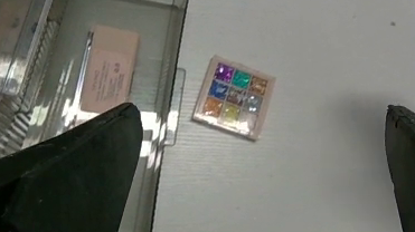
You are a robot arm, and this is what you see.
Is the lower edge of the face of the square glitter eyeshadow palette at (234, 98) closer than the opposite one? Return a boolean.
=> True
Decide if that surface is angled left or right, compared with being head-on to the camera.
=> Right
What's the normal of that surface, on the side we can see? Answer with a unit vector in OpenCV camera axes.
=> (0.21, -0.18, -0.96)
